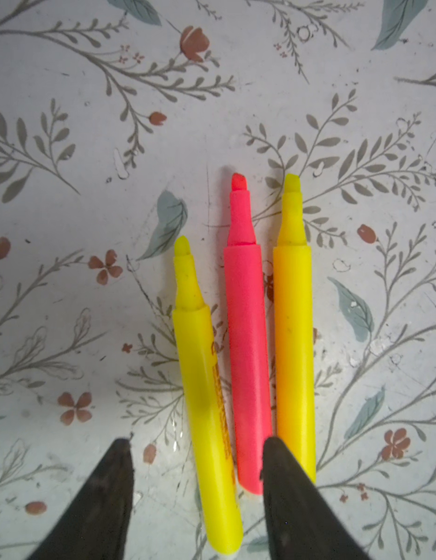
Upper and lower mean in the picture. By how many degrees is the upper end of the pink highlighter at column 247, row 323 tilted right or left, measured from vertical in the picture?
3 degrees left.
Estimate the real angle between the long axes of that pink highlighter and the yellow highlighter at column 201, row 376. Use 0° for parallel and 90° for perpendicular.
5 degrees.
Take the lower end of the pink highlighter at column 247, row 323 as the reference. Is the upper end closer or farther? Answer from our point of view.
Closer.
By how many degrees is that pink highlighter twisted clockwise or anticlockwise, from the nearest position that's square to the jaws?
5 degrees anticlockwise.
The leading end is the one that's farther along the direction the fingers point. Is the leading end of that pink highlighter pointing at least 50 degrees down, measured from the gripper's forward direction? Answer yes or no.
No.
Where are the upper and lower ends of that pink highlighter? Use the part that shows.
column 237, row 173 and column 256, row 494
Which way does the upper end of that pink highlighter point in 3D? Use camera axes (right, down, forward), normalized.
[-0.07, -0.99, -0.10]
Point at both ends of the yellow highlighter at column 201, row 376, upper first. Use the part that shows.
column 179, row 237 and column 227, row 555
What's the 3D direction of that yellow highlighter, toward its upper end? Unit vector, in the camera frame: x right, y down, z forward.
[-0.15, -0.98, -0.10]
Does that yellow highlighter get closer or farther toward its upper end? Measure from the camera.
Closer.
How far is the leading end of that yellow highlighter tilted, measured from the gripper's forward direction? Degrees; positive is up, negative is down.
68
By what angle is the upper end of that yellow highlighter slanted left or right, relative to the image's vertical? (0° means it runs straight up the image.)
8 degrees left.
